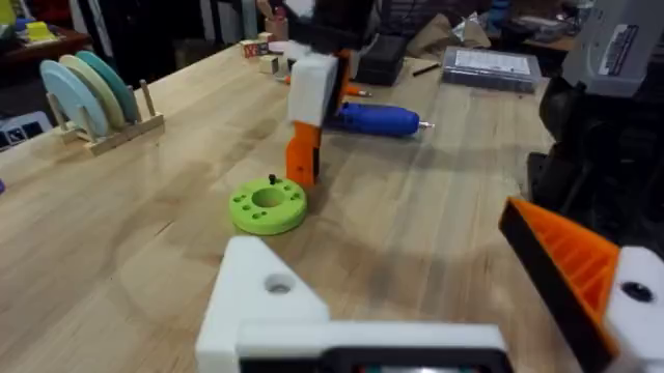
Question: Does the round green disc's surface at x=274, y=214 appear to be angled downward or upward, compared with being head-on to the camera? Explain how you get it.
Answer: Normal (right, down, forward): [0.03, -0.80, -0.60]
Result: up

